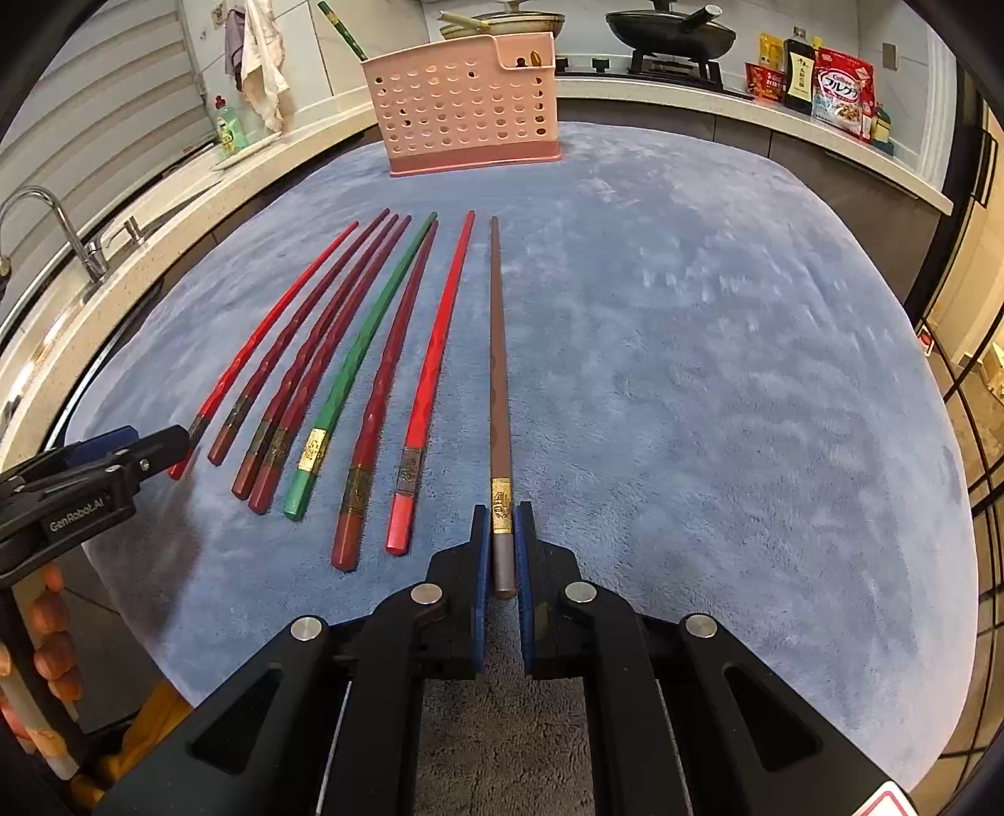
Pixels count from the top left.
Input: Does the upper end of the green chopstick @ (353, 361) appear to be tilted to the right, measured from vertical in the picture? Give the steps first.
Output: Ends: upper (435, 212); lower (290, 518)
Result: Yes
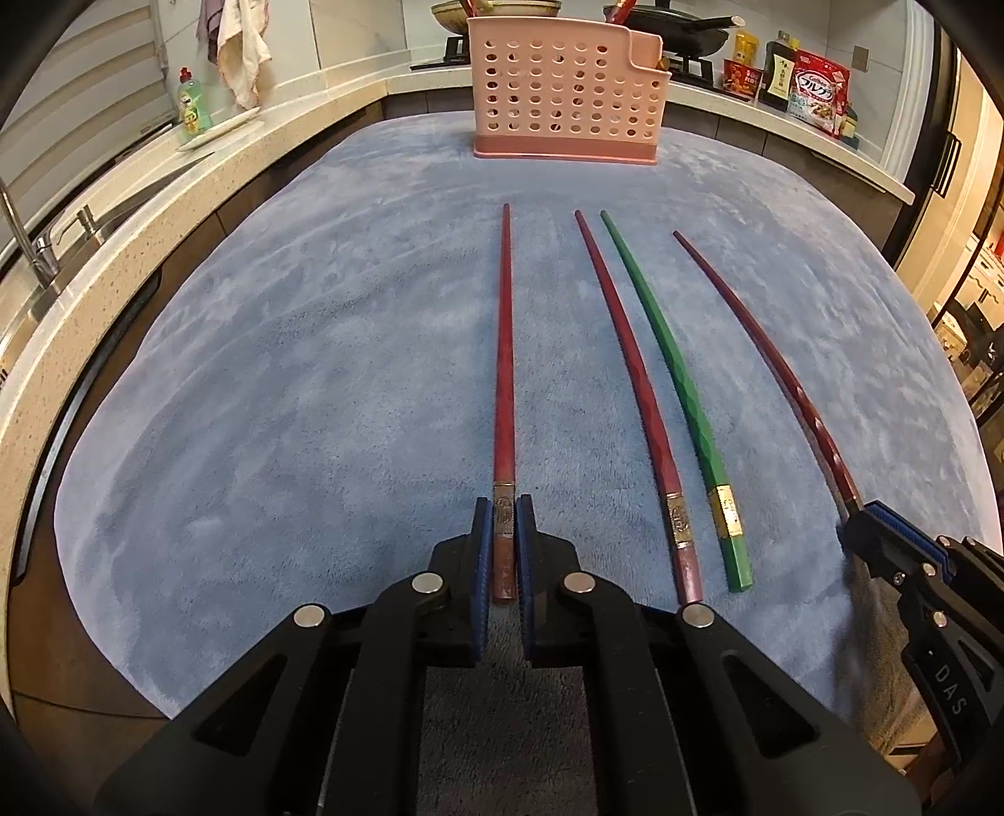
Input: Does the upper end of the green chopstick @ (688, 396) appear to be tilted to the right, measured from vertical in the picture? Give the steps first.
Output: Ends: upper (602, 211); lower (742, 592)
Result: No
